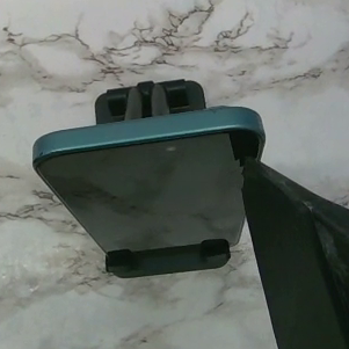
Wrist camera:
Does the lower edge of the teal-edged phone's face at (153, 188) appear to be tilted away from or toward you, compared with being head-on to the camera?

Away from me.

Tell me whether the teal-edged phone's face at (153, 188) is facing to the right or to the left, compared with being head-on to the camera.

To the right.

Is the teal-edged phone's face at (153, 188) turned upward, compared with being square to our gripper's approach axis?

Nope.

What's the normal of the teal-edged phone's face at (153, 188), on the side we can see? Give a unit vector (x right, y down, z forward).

[0.14, 0.92, -0.37]

